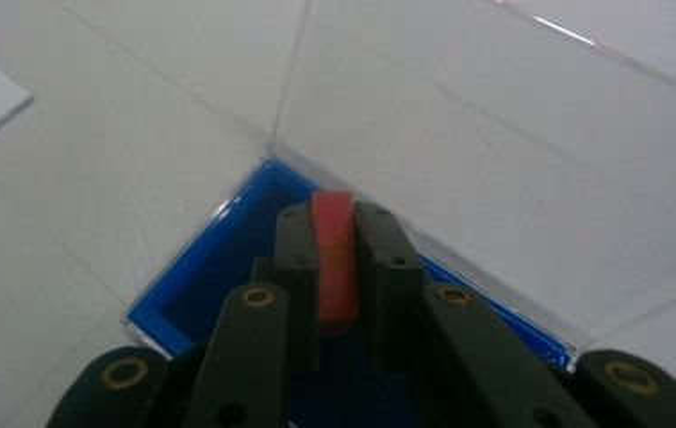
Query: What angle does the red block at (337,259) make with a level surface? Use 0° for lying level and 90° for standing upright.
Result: 8°
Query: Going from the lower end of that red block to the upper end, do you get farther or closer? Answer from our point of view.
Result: farther
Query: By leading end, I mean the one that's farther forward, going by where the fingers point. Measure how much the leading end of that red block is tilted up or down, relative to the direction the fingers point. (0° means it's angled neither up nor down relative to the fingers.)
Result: 40° up
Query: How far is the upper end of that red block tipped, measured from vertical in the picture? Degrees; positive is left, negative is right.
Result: 4
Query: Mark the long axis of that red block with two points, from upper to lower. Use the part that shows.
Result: (332,190) and (342,330)
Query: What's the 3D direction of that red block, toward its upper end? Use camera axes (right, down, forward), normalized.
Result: [-0.07, -0.85, 0.52]
